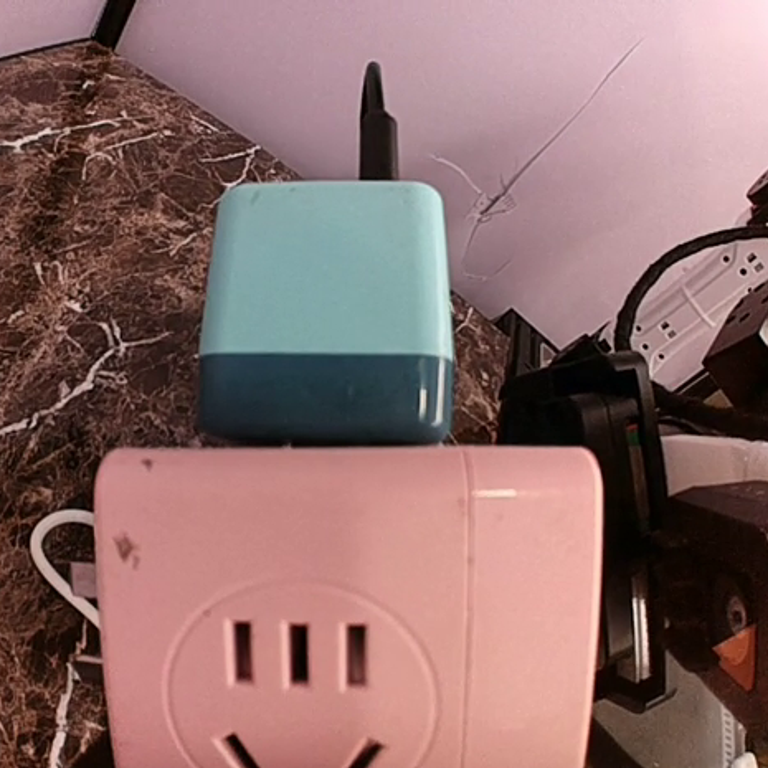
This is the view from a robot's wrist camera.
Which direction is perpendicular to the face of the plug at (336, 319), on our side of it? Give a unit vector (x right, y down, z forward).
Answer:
x=0.01, y=-0.21, z=-0.98
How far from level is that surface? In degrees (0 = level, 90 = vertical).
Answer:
45 deg
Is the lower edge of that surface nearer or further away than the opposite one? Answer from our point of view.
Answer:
nearer
